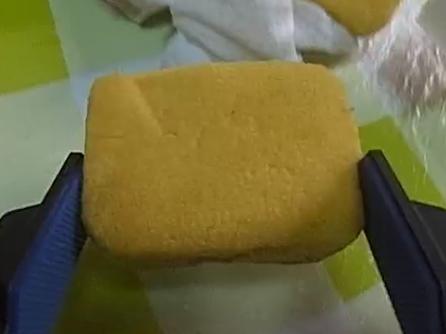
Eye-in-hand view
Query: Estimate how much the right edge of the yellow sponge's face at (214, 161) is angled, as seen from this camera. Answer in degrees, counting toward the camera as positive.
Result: -5
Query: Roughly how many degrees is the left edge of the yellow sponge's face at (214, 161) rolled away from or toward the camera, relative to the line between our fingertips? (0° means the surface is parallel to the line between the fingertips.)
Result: 5° toward the camera
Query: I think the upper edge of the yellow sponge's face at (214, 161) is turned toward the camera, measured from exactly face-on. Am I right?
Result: no
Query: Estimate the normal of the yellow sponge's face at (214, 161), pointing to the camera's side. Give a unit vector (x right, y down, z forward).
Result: x=0.10, y=-0.35, z=-0.93
